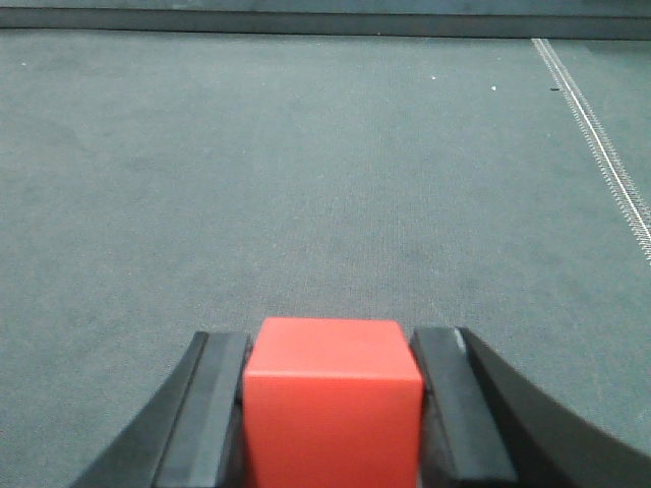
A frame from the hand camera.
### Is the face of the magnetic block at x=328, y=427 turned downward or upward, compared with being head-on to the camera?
Downward.

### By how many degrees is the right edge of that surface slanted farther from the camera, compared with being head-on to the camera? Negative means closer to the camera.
1

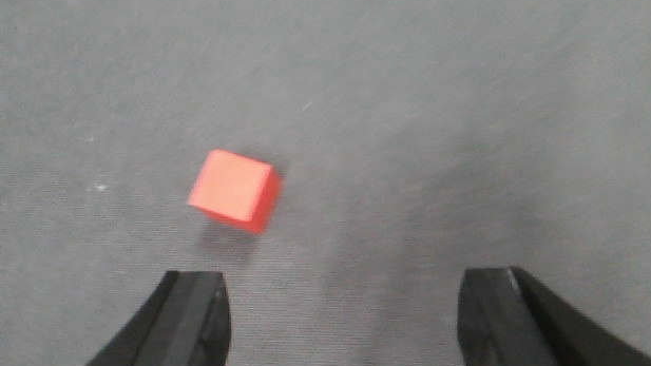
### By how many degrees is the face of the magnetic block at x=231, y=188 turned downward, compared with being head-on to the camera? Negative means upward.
-20

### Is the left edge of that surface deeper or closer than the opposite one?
Deeper.

